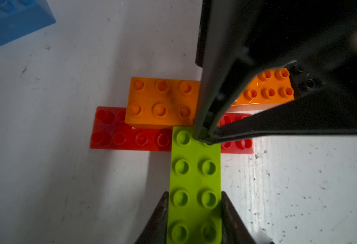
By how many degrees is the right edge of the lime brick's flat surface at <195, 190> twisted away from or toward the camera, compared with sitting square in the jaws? 1° away
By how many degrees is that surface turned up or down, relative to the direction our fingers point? 42° up
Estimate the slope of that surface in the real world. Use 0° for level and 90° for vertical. 3°
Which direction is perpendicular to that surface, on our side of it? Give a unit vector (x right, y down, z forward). x=-0.09, y=-0.24, z=-0.97
